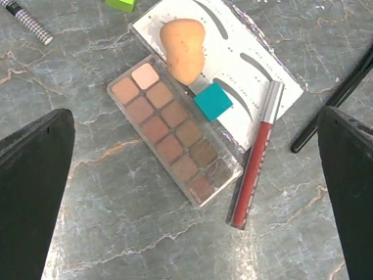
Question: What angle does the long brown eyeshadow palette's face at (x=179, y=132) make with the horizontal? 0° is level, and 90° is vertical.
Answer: 1°

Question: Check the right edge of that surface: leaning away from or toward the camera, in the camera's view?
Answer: Away

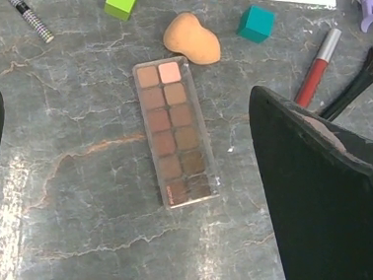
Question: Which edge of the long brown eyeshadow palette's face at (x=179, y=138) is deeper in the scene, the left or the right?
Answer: Right

